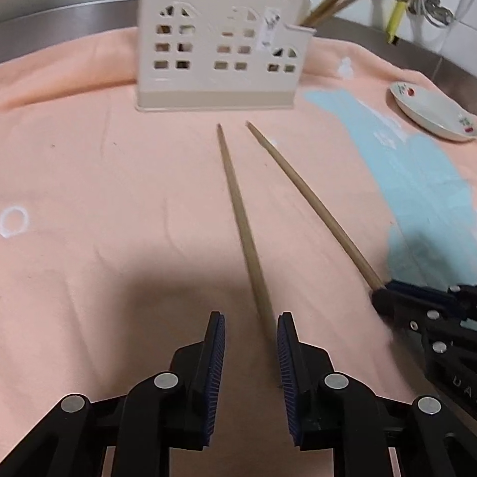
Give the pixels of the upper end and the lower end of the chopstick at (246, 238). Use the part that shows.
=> (218, 124) and (275, 352)
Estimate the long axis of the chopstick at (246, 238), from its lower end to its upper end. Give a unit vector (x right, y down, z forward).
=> [-0.17, -0.76, 0.63]
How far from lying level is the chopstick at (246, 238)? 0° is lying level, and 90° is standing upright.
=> 1 degree
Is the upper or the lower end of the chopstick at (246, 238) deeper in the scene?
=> Upper
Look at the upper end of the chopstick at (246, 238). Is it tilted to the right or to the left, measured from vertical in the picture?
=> Left
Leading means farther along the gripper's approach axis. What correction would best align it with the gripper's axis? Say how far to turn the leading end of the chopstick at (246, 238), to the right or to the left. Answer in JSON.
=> {"turn": "right", "degrees": 14}
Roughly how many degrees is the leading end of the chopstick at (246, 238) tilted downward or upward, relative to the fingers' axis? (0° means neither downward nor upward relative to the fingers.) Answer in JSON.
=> {"direction": "up", "degrees": 36}
